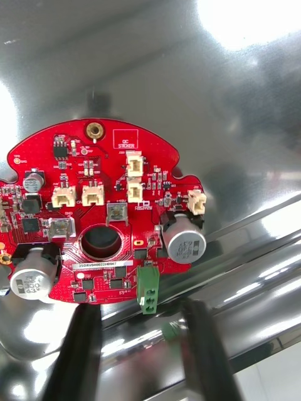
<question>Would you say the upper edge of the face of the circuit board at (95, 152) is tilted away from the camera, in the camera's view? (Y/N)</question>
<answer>N</answer>
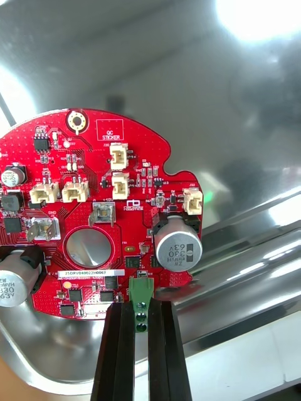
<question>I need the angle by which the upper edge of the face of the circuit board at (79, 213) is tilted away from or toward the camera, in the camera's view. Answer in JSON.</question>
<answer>{"direction": "toward", "degrees": 22}</answer>
